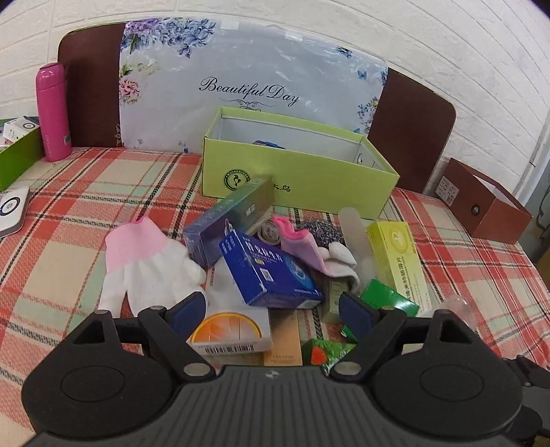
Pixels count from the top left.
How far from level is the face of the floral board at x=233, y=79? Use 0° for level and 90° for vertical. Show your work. Normal (right, down, forward): x=0.09, y=0.62, z=-0.78
Up: x=0.22, y=-0.75, z=-0.63
Result: 88 deg
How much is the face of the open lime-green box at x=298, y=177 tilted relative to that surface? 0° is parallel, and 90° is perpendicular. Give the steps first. Normal (right, down, forward): x=0.06, y=0.67, z=-0.74
Other normal: x=0.09, y=0.62, z=-0.78
Result: 4 deg
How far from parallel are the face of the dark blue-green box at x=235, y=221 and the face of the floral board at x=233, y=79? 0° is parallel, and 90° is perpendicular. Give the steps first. Normal (right, down, forward): x=0.88, y=0.10, z=-0.46
Other normal: x=0.09, y=0.62, z=-0.78
Result: 60 deg
